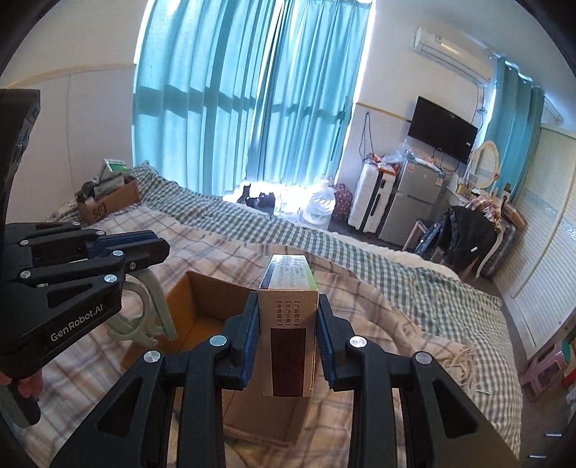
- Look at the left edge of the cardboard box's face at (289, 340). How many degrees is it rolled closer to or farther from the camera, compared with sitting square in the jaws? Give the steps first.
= Normal (right, down, forward): (0.01, 0.01, -1.00)
Line between the fingertips: (1.00, 0.00, 0.00)
Result: 0°
